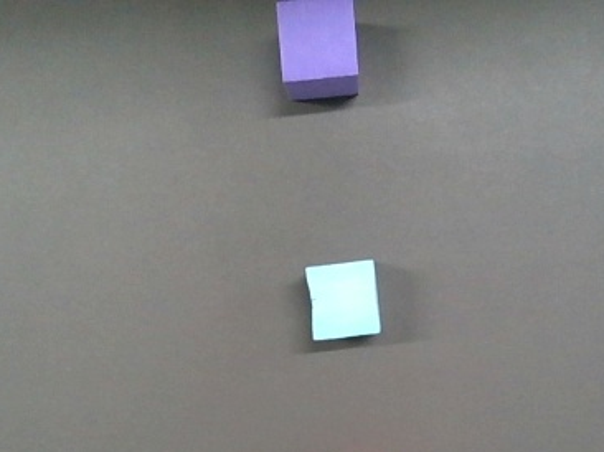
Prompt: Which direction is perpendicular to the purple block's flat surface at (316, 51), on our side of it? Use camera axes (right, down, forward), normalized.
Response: x=-0.14, y=-0.04, z=-0.99

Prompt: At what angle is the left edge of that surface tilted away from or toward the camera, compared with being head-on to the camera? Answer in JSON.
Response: {"direction": "away", "degrees": 7}

